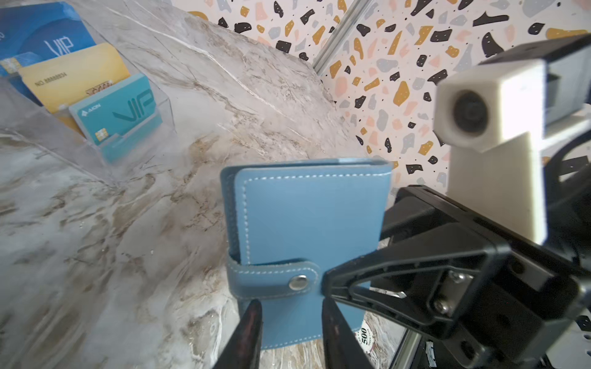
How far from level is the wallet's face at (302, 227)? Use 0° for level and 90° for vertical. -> 59 degrees
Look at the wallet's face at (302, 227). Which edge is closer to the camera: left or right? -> left
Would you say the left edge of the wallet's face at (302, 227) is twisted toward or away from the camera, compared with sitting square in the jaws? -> toward
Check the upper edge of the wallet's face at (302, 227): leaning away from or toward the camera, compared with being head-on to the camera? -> toward
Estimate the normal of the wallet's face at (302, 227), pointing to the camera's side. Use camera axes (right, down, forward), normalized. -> (0.21, 0.35, -0.91)
